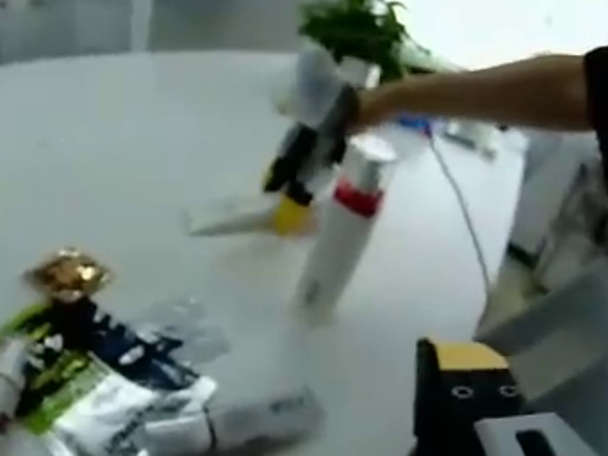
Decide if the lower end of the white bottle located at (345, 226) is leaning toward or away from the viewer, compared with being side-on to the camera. away from the viewer
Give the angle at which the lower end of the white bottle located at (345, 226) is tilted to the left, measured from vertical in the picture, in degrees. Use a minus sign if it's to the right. 22
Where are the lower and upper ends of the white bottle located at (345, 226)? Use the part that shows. (306, 313) and (377, 137)
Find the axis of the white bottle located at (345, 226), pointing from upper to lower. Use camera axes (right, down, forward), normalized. (-0.30, 0.83, 0.47)
